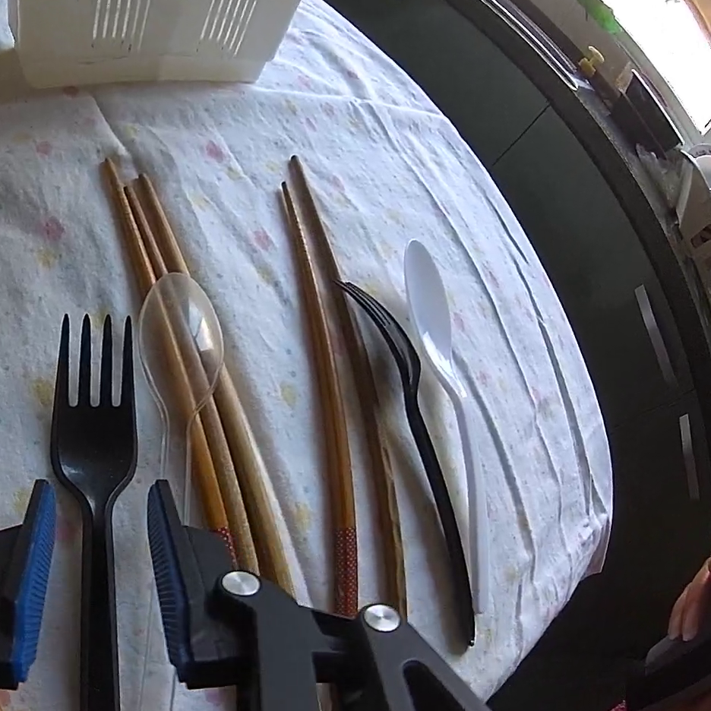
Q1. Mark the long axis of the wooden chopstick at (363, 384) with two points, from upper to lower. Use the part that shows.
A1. (286, 158) and (396, 620)

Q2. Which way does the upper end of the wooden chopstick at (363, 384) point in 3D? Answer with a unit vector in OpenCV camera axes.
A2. (-0.26, -0.93, 0.26)

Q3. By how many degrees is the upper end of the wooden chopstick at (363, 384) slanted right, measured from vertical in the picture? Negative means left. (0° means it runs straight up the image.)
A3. -13

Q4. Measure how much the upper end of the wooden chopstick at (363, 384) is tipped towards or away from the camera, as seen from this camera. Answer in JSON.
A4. {"direction": "away", "degrees": 15}

